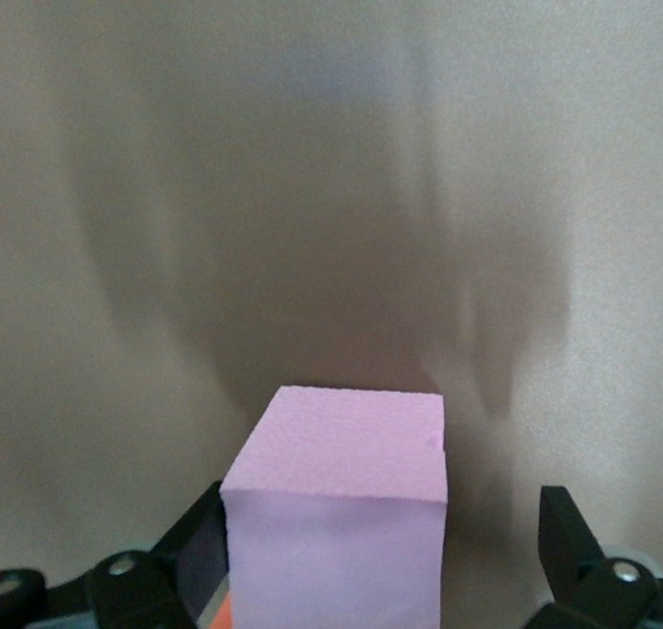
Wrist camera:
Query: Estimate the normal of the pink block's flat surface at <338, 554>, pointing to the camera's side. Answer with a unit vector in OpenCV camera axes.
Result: [-0.21, 0.27, -0.94]
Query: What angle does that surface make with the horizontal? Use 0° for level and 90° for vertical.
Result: 1 deg
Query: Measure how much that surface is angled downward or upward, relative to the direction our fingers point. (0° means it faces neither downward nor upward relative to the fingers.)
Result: 11 deg down
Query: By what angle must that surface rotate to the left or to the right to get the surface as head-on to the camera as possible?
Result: turn it 13 deg right
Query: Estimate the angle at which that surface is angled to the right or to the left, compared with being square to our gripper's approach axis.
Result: 3 deg left
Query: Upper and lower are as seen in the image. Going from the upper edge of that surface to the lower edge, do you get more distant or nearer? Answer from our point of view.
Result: more distant
